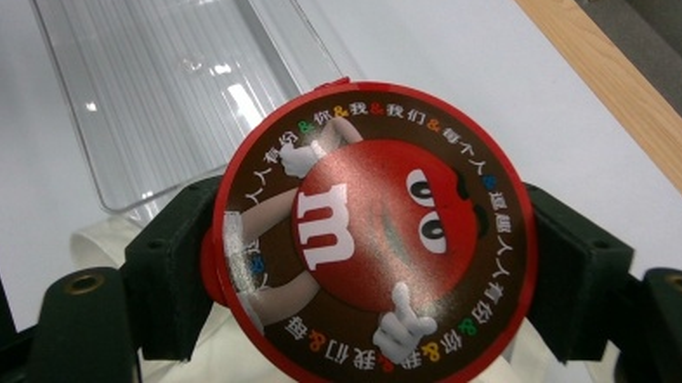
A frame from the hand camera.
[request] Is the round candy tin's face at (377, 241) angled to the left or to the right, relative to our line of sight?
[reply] Right
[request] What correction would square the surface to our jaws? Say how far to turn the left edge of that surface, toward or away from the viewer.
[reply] Turn it away from the viewer by 1°
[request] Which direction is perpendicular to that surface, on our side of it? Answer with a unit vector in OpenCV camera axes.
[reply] [0.07, -0.22, -0.97]
